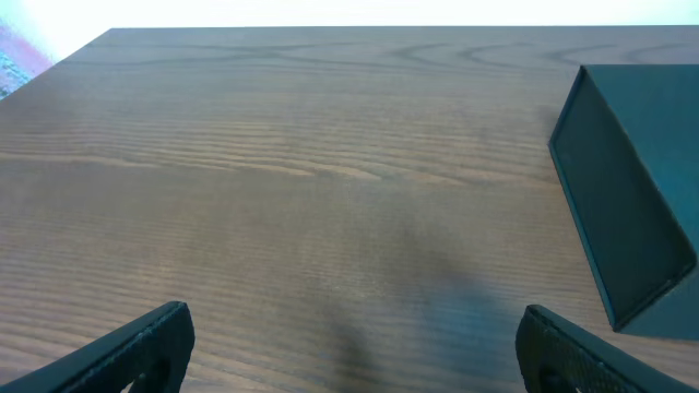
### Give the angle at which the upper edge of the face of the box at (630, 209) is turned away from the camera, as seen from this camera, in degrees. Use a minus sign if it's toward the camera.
7

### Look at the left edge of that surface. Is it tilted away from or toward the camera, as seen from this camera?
Away.

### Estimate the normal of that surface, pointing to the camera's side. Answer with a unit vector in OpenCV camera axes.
[-0.98, -0.06, 0.18]

